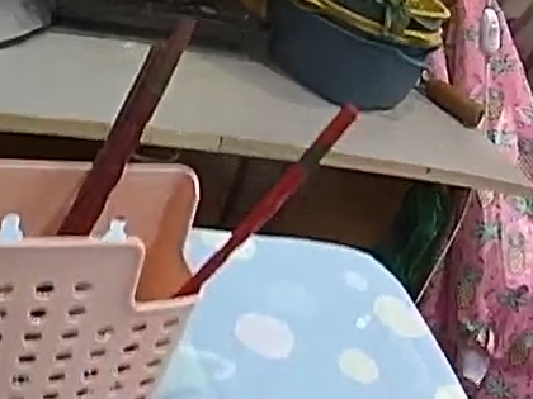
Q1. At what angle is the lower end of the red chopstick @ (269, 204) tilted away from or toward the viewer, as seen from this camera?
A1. away by 8 deg

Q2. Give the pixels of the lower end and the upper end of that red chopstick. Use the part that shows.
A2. (179, 298) and (354, 107)

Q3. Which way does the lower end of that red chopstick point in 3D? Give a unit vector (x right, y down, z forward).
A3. (-0.70, 0.70, 0.13)

